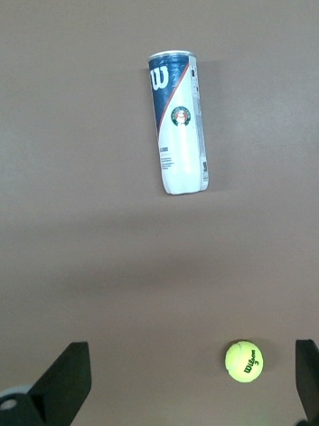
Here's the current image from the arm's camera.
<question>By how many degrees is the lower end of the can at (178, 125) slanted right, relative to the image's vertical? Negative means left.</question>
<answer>5</answer>
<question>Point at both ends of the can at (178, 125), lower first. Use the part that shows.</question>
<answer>(185, 193) and (172, 51)</answer>
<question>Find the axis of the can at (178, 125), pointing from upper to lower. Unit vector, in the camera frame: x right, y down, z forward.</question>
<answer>(0.10, 0.98, 0.15)</answer>
